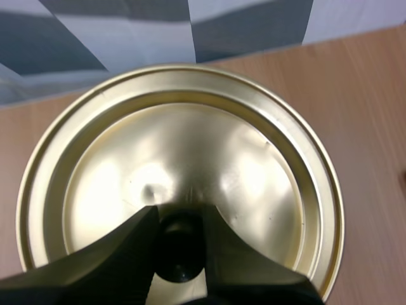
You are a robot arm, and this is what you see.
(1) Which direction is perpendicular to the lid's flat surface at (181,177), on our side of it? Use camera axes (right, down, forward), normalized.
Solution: [-0.03, -0.03, -1.00]
